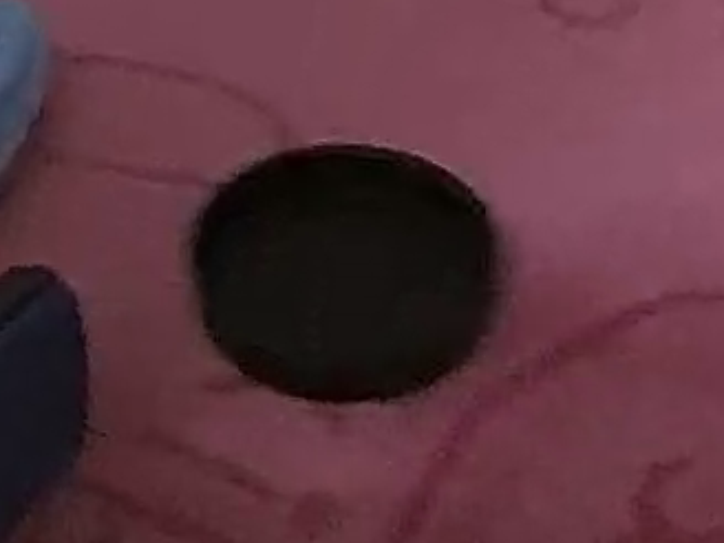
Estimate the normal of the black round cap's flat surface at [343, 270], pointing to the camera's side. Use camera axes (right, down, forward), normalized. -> [-0.04, -0.68, -0.73]
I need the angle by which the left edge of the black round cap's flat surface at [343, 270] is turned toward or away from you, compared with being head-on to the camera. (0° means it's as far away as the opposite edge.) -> 4 degrees away
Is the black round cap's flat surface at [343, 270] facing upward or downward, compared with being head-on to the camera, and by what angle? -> 43 degrees up
